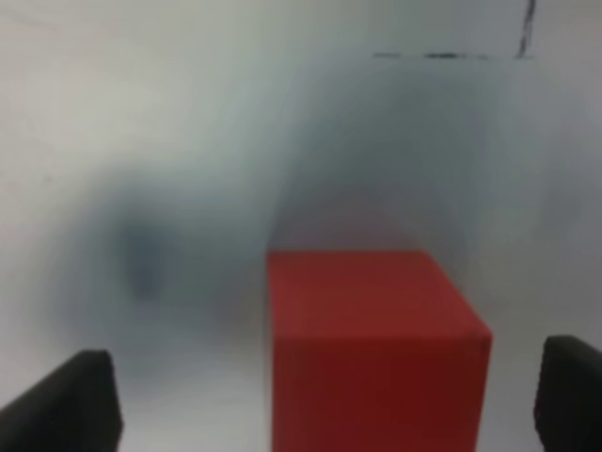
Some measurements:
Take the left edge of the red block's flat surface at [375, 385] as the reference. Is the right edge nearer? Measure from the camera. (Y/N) N
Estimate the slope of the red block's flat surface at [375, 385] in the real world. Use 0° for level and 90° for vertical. 3°
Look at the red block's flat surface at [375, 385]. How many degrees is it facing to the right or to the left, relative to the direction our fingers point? Right by 4°
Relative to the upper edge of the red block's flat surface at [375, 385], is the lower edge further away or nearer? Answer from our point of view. Further away
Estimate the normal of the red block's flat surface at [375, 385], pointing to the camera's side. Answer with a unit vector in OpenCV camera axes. x=0.08, y=0.23, z=-0.97
